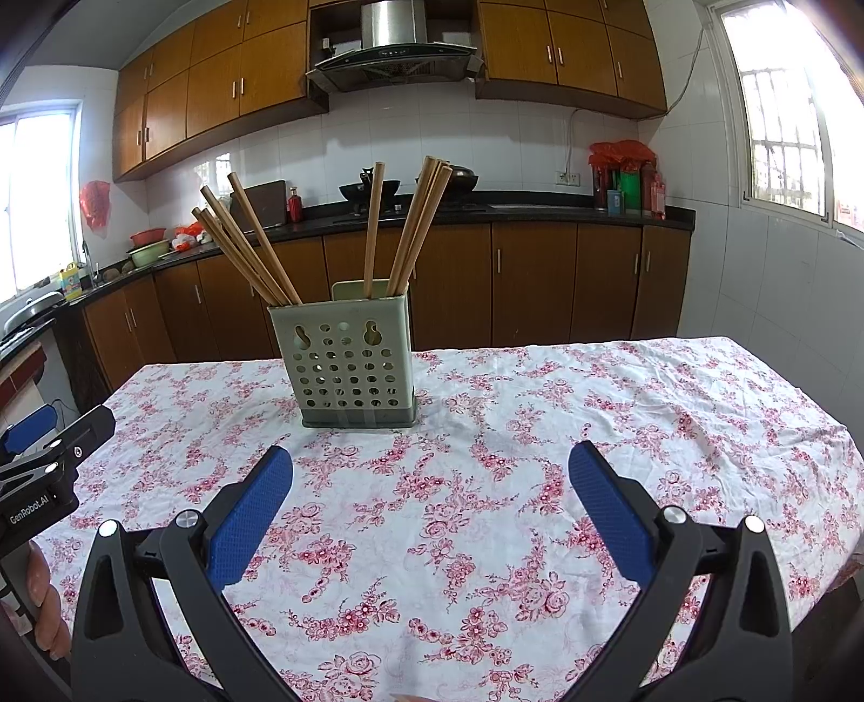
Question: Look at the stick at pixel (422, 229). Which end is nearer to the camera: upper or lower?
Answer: The upper end.

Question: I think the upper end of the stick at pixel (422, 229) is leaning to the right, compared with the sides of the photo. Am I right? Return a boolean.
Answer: True

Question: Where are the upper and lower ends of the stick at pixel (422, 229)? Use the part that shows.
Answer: (447, 165) and (398, 294)

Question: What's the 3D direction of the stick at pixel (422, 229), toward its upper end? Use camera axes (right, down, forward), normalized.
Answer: x=0.34, y=-0.68, z=-0.65

